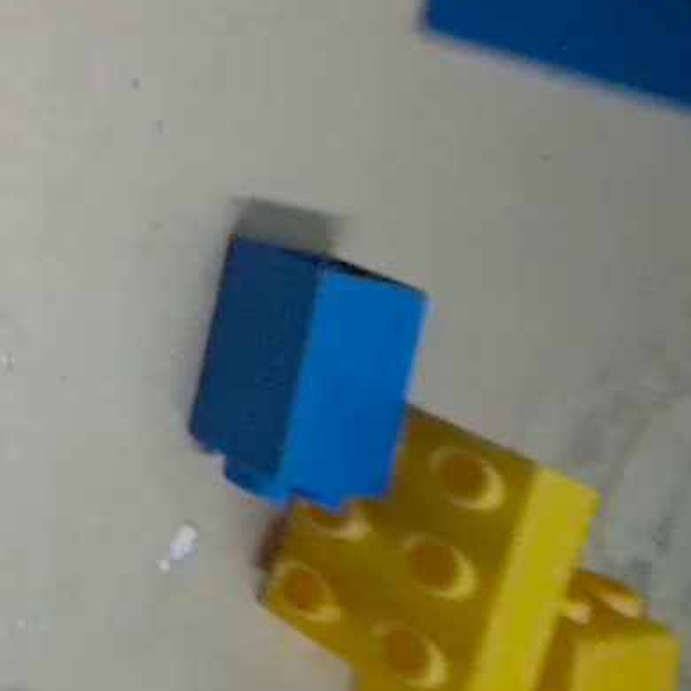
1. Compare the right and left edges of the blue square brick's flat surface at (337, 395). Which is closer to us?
The left edge
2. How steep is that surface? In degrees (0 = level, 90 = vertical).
1°
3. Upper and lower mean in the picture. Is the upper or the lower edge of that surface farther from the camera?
The lower edge
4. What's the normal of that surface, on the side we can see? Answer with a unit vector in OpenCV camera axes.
[0.83, 0.31, -0.47]
